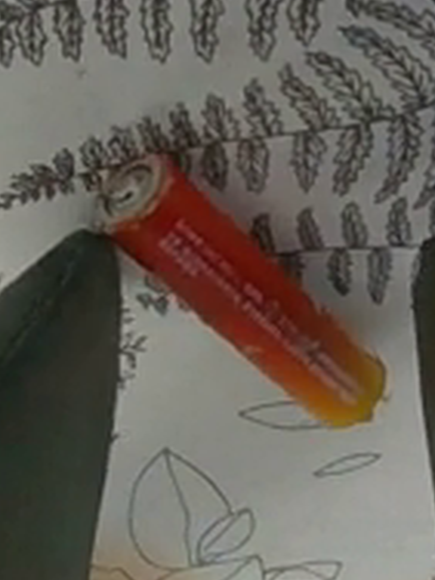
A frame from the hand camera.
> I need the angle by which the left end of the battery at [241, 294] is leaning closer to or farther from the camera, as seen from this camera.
18° closer to the camera
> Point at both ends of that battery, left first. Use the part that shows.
[114, 176] and [371, 414]
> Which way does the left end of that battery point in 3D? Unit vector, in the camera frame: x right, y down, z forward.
x=-0.71, y=-0.65, z=-0.29
